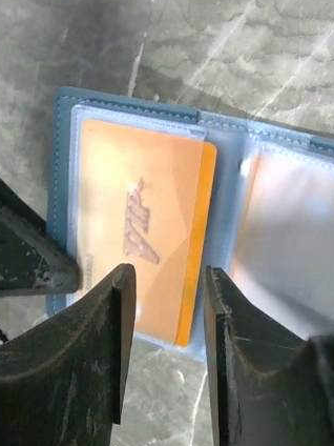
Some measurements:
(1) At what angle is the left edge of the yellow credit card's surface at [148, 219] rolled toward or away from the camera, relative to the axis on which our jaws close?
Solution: away from the camera by 21°
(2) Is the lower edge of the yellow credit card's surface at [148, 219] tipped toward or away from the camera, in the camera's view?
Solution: away from the camera
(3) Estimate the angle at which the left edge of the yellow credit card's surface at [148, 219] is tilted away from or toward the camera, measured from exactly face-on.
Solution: away from the camera by 27°
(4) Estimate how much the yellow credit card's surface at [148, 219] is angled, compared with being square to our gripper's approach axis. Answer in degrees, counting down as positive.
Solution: -33
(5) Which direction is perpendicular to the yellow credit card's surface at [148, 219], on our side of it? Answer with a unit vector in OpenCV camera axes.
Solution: x=-0.41, y=0.28, z=-0.87
